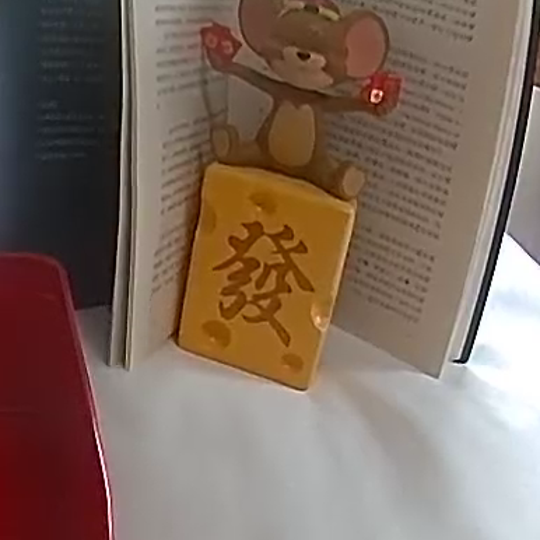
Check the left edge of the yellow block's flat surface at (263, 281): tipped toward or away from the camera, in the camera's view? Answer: away
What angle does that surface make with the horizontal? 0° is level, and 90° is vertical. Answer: 83 deg
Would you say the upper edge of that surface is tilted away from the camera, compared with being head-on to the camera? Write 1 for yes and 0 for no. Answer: 0
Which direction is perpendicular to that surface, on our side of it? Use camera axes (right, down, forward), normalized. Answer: (-0.15, 0.24, -0.96)
